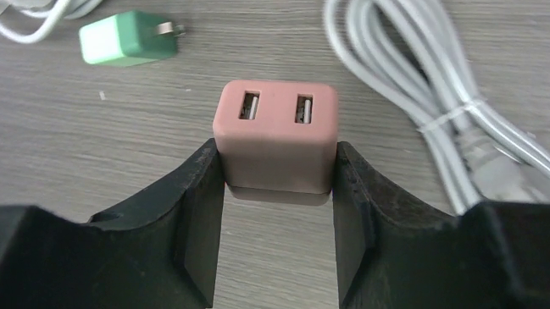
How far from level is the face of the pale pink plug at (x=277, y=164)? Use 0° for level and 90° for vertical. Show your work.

Normal (right, down, forward): [-0.12, 0.80, -0.59]
Up: [-0.32, 0.17, -0.93]
Result: 43°

